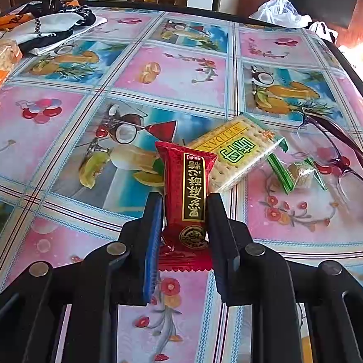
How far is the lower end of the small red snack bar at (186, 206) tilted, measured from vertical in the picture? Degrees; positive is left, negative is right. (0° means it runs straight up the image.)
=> 2
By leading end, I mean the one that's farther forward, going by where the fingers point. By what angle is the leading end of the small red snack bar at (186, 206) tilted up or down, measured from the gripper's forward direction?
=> 39 deg up
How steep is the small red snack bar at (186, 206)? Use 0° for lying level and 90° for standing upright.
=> 11 deg
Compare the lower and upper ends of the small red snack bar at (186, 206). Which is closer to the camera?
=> Lower
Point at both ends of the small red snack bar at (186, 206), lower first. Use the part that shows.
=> (184, 270) and (188, 141)
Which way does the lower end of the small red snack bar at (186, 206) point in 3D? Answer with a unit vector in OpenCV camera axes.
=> (-0.04, 0.91, -0.42)
